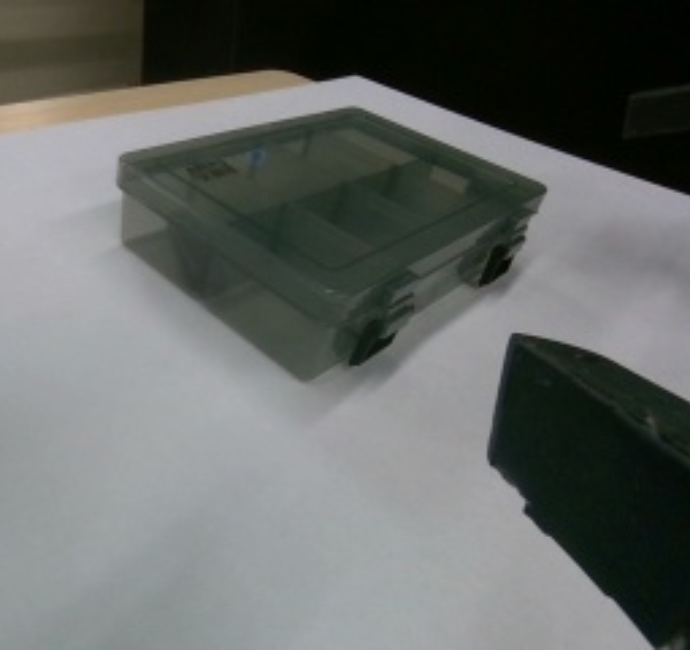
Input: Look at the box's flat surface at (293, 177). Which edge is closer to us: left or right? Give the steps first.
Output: Normal (right, down, forward): x=0.31, y=-0.79, z=-0.53
Result: left
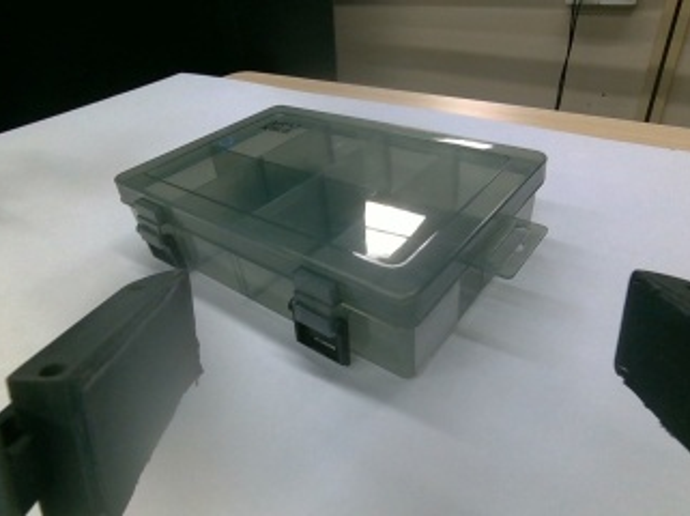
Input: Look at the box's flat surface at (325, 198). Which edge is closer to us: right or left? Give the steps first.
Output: Normal (right, down, forward): x=-0.10, y=-0.82, z=-0.57
Result: right
